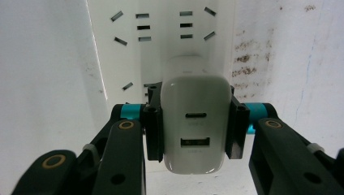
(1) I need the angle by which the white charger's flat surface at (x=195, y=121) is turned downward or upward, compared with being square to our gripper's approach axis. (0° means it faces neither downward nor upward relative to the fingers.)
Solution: 0°.
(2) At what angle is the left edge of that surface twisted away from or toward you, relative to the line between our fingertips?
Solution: 2° toward.
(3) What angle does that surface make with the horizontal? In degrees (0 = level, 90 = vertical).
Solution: 5°.
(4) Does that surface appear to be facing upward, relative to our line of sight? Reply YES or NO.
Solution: NO
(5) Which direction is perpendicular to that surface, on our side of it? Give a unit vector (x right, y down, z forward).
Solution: (0.05, 0.31, -0.95)
